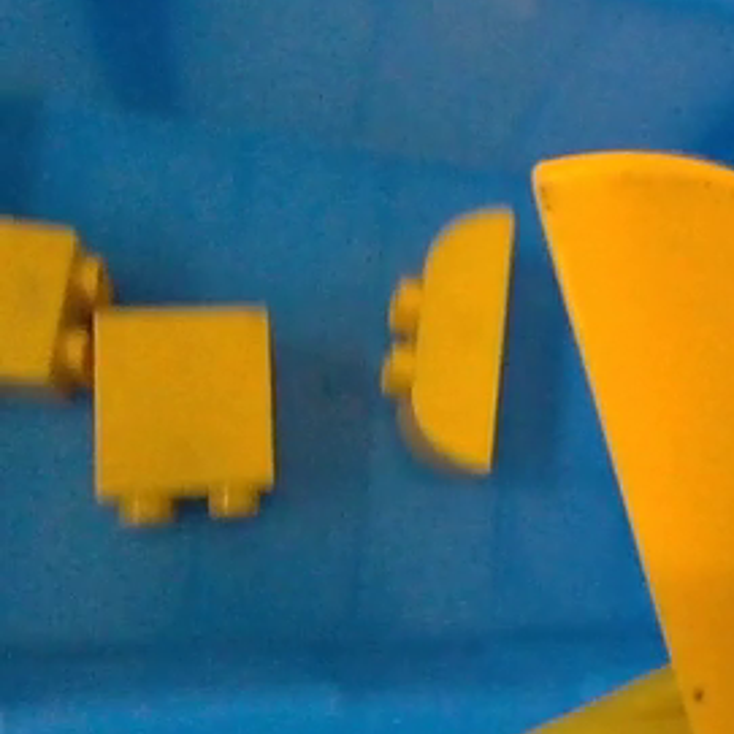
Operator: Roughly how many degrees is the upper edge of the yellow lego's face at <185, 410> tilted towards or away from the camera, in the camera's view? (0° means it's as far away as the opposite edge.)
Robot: Away from the camera by 8°
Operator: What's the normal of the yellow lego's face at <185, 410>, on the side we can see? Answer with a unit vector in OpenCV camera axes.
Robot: (0.08, -0.16, -0.98)
